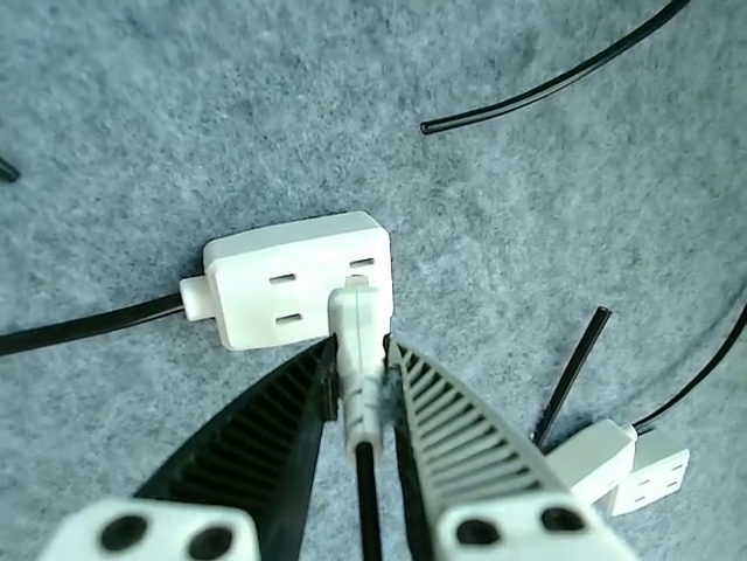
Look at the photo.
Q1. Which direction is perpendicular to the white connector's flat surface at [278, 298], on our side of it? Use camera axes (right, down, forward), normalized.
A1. x=0.42, y=0.35, z=-0.84

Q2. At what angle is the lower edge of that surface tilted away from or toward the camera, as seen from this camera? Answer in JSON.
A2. {"direction": "away", "degrees": 23}

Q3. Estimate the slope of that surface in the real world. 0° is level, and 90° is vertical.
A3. 2 degrees

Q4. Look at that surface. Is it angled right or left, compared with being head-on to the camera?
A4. right

